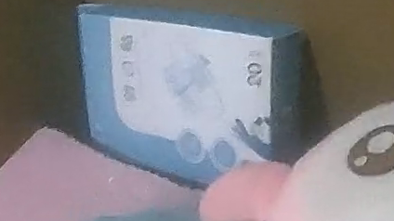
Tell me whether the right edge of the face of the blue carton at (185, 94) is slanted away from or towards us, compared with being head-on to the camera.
towards
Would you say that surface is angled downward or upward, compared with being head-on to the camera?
down
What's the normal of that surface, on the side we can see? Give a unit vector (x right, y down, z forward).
[-0.66, 0.26, -0.71]
